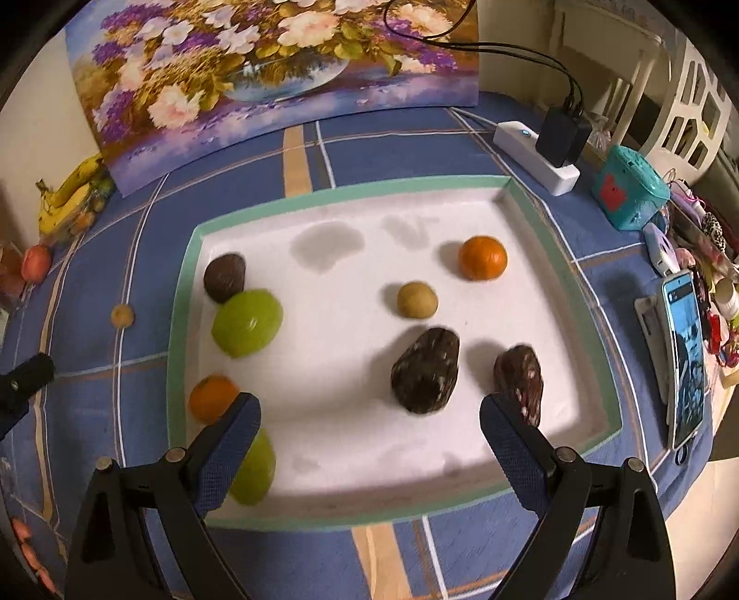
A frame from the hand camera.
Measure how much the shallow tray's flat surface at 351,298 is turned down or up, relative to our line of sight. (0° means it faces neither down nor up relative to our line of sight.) Up by 28 deg
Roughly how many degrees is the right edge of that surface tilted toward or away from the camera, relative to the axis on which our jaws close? Toward by 3 deg
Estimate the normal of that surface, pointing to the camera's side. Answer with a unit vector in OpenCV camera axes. [-0.04, -0.46, -0.89]
